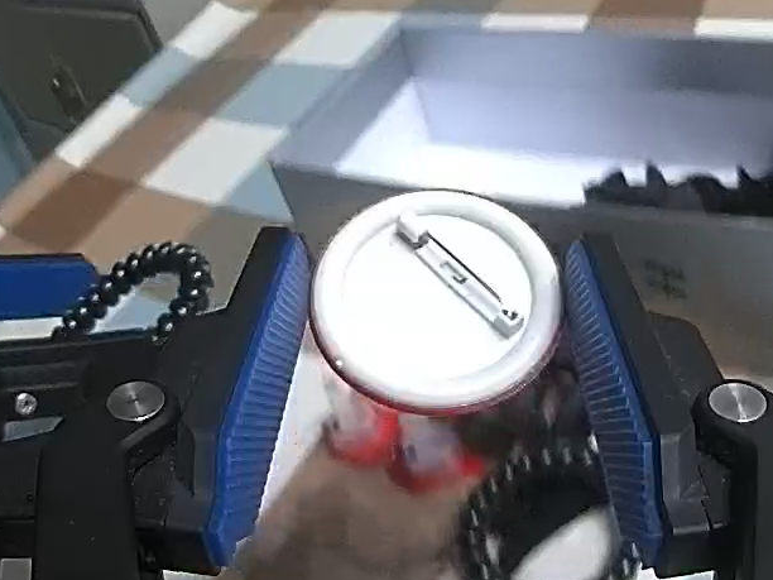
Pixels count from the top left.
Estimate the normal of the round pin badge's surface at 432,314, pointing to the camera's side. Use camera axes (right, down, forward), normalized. [-0.03, -0.42, -0.91]
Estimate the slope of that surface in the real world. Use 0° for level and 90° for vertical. 24 degrees
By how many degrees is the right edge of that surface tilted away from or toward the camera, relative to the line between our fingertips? 1 degree away
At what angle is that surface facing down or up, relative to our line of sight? 23 degrees up
